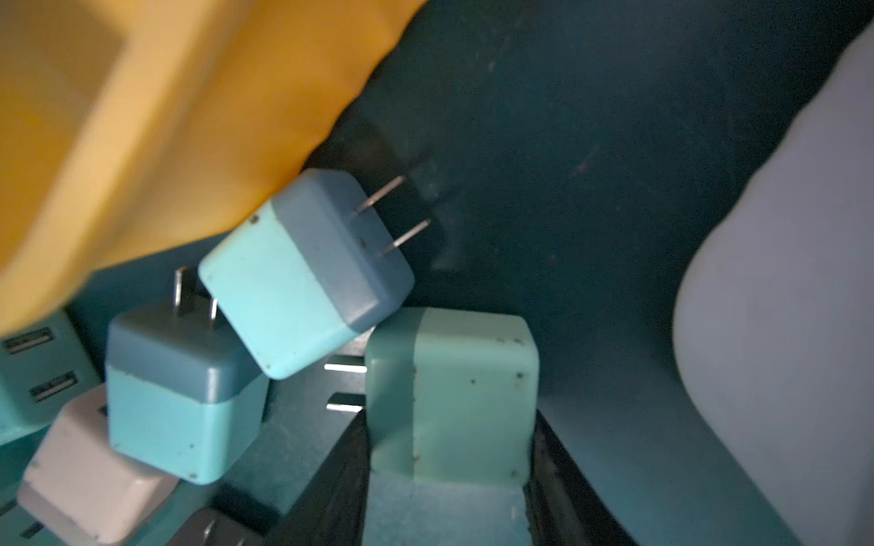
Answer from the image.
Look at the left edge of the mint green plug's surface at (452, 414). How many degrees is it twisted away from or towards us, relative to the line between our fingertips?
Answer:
5° away.
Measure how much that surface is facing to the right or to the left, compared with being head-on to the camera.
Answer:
3° left.
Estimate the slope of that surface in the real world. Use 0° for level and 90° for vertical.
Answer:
5°.
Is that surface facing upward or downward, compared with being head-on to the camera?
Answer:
Down.
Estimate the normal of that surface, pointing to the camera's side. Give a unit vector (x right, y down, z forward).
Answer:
(-0.08, 0.15, -0.99)
